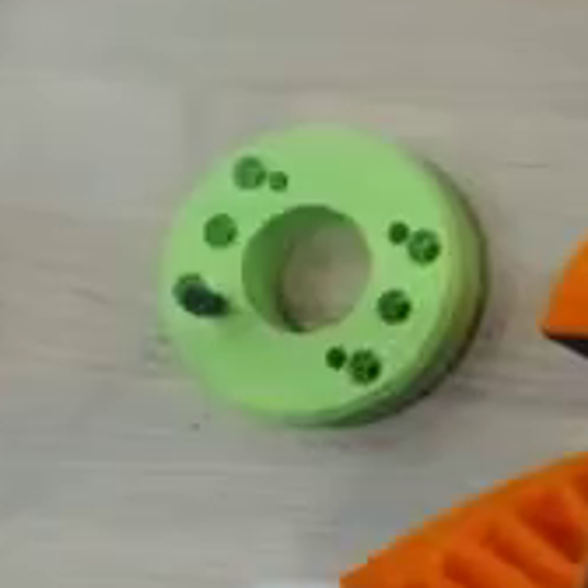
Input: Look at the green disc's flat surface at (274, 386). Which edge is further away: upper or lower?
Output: the upper edge
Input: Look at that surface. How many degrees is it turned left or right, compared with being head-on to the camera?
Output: 28° left
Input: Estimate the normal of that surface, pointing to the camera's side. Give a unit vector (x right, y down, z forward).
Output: x=-0.45, y=-0.21, z=-0.87
